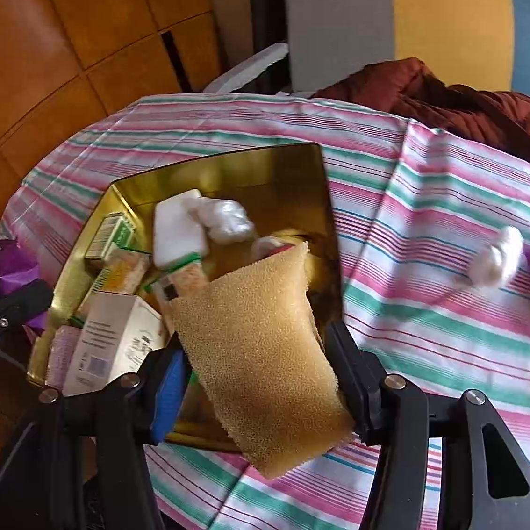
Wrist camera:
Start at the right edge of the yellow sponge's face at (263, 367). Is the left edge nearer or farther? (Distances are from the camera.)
Farther
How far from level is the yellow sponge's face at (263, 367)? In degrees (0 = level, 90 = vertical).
13 degrees
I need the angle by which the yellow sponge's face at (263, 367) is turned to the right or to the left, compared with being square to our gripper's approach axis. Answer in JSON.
{"direction": "left", "degrees": 13}
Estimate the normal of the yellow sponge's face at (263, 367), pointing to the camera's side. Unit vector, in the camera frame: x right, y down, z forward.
x=-0.16, y=-0.36, z=-0.92
